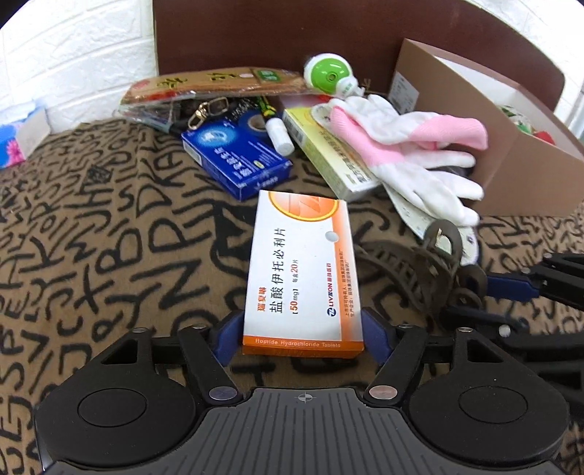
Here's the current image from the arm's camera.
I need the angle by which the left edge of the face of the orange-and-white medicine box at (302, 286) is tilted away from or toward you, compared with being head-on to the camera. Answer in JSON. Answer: {"direction": "toward", "degrees": 8}
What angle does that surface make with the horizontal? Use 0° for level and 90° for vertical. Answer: 1°.
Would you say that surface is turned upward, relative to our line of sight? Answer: Yes.
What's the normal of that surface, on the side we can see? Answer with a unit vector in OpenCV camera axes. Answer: x=0.10, y=-0.60, z=-0.79
